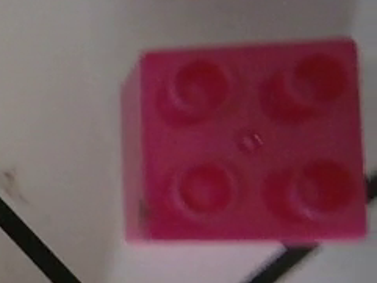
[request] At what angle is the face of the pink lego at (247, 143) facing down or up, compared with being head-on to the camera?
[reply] 12 degrees up
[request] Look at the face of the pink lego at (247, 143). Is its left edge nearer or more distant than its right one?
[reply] Nearer
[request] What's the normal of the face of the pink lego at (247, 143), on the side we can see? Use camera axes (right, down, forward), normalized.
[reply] (0.24, -0.21, -0.95)
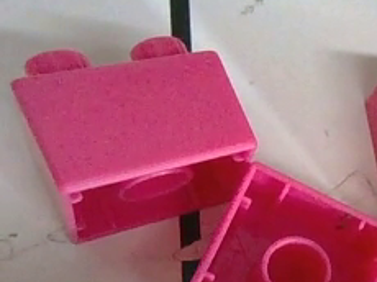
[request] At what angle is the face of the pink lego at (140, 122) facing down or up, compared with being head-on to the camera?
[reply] 24 degrees up
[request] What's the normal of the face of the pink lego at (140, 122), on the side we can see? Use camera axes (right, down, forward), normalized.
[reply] (0.10, -0.39, -0.92)
